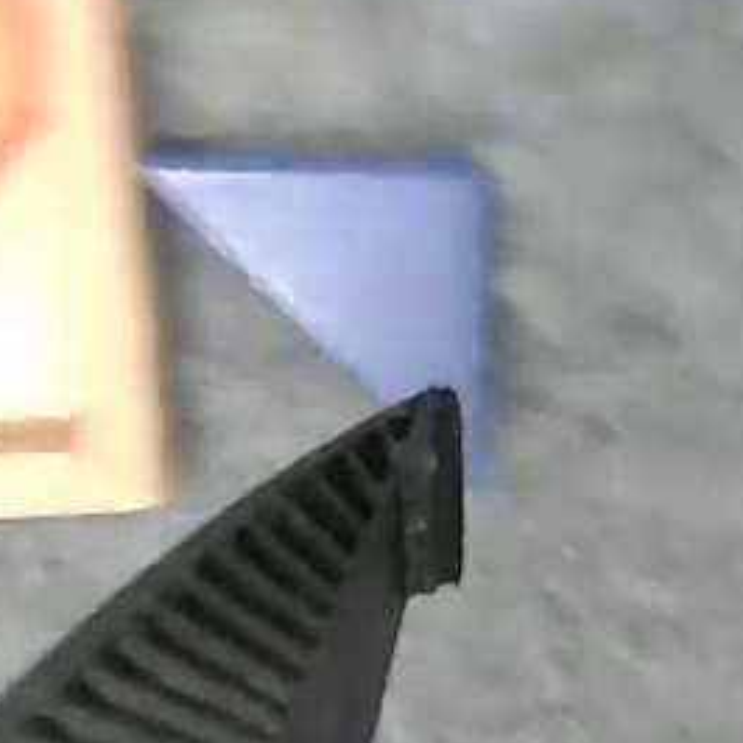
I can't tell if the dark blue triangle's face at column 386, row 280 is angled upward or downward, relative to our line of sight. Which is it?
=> downward
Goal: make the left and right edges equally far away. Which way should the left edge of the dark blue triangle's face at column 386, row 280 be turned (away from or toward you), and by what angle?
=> 0°
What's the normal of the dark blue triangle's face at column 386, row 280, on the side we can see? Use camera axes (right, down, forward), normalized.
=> x=-0.01, y=0.42, z=-0.91
